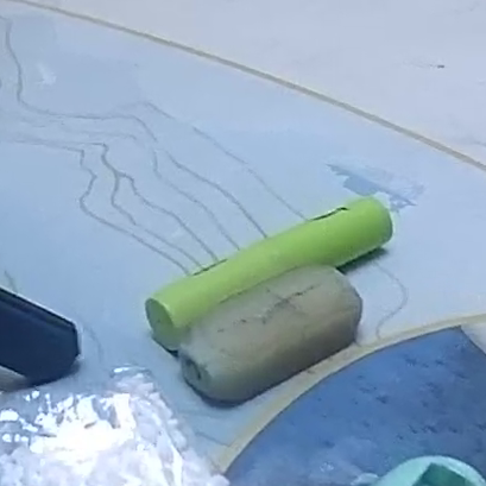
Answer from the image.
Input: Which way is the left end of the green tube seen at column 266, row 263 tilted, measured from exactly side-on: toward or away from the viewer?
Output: Toward the viewer.
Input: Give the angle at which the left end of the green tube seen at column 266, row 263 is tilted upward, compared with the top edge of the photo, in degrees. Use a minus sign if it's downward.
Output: -22
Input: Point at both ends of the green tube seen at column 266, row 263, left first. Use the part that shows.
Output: column 144, row 316 and column 390, row 215
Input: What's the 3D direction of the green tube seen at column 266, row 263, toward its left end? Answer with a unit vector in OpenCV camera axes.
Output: (-0.80, 0.32, -0.50)
